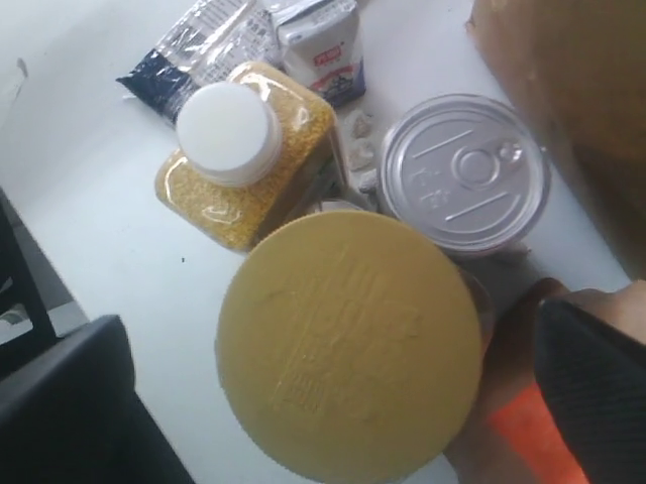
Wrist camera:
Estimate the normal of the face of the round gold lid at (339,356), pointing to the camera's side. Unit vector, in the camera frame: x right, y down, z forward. [-0.10, -0.09, -0.99]
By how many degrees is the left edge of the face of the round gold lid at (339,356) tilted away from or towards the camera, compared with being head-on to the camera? 4 deg away
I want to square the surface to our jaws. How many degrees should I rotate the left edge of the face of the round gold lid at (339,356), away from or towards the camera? turn it 7 deg towards the camera
